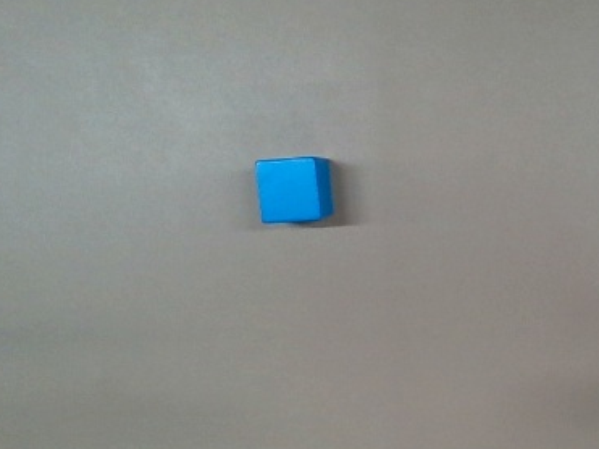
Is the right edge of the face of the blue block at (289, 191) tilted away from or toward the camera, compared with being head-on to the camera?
Toward the camera.

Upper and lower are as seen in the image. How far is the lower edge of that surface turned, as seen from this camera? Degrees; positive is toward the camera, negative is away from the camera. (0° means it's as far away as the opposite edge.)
-2

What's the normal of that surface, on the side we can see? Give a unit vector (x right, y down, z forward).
[-0.24, 0.08, -0.97]

